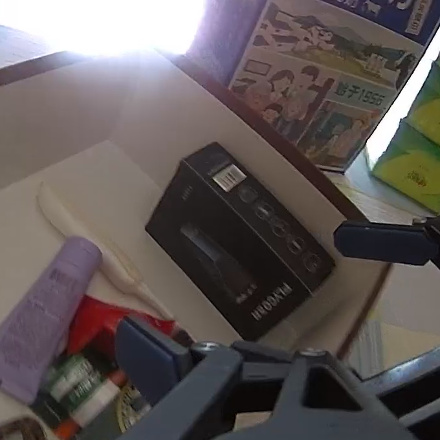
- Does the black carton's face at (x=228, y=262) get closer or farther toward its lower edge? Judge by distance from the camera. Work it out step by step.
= Normal (right, down, forward): [-0.52, 0.40, -0.75]
Result: Farther.
